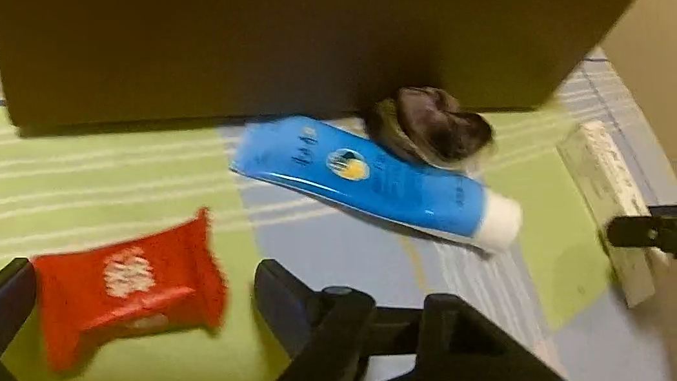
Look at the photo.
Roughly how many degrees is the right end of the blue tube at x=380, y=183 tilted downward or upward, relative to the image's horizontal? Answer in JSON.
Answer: {"direction": "down", "degrees": 20}
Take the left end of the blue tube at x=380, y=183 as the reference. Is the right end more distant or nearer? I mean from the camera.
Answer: more distant
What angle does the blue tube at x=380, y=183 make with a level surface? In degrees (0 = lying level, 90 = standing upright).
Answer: 11 degrees
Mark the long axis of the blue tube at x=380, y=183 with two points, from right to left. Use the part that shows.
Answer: x=516, y=236 and x=241, y=133
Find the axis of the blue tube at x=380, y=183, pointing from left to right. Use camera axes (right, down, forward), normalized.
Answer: x=0.94, y=0.34, z=0.09
